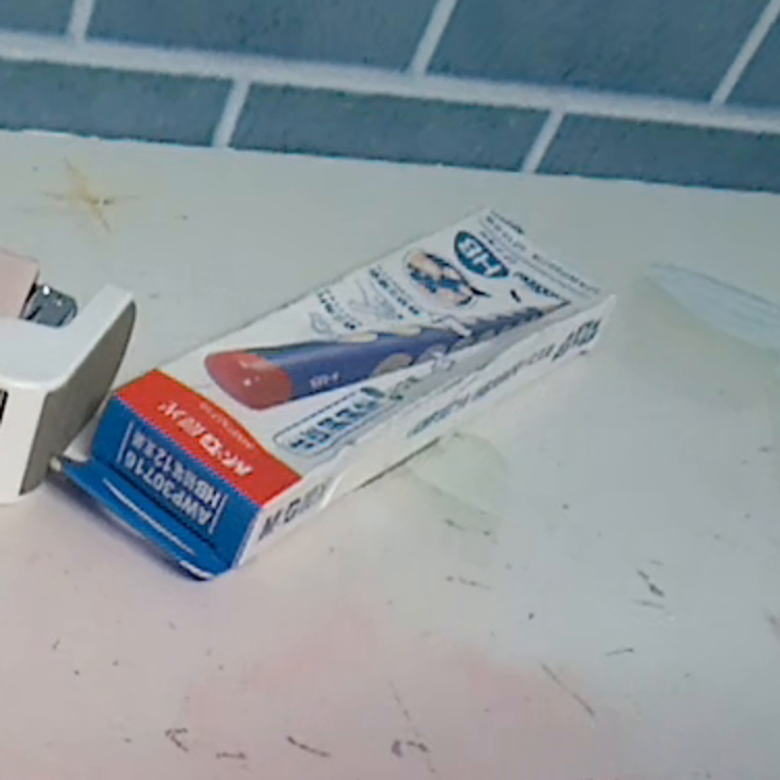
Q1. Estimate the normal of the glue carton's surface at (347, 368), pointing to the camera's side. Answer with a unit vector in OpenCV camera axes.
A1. x=0.45, y=-0.79, z=-0.43

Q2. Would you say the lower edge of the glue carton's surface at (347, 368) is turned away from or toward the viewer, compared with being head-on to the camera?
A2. toward

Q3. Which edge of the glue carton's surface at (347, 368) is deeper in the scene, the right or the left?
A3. right

